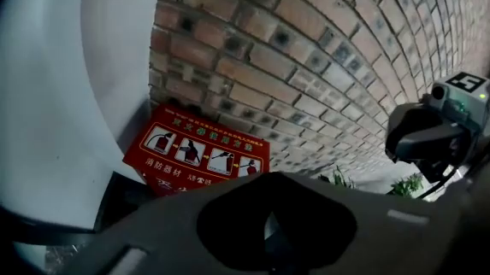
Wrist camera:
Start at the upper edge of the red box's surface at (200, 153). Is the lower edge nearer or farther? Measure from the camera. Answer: nearer
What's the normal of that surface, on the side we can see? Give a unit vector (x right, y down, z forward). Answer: [0.36, -0.46, -0.81]
